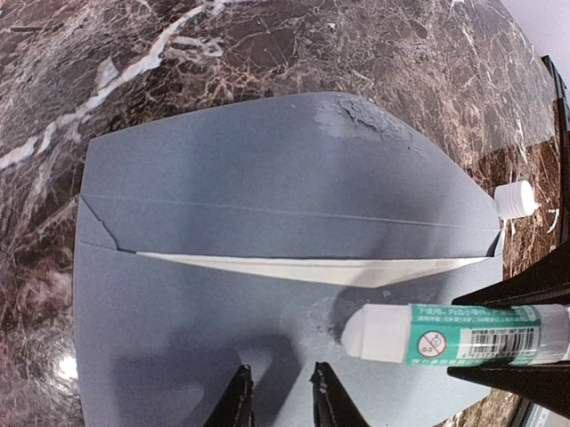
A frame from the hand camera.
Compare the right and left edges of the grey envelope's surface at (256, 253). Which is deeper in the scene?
right
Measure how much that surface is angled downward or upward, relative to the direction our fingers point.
up by 32 deg
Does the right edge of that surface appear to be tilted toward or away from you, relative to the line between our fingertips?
away
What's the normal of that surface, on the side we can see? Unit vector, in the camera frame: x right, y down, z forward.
[0.38, -0.14, -0.91]
